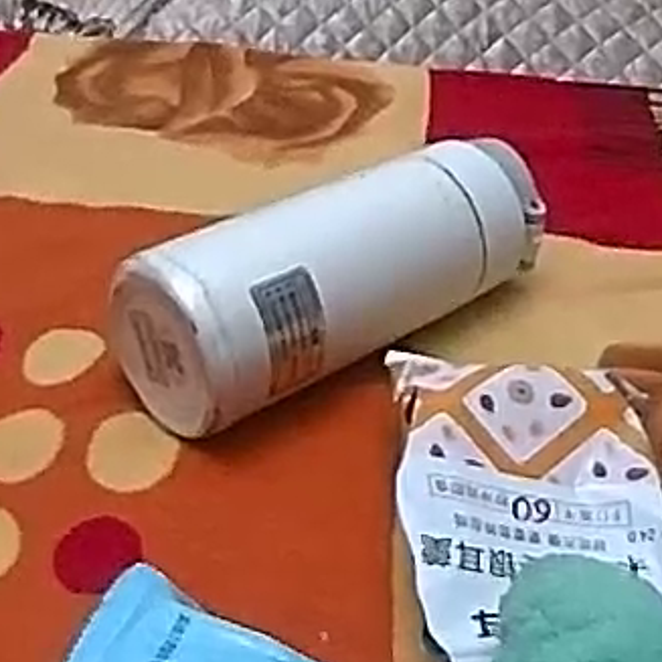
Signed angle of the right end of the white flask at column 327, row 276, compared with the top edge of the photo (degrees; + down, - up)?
-24
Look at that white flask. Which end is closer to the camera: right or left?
left
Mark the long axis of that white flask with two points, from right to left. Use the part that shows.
column 536, row 183 and column 119, row 369
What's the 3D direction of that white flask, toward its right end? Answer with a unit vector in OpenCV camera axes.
[0.75, -0.36, 0.56]
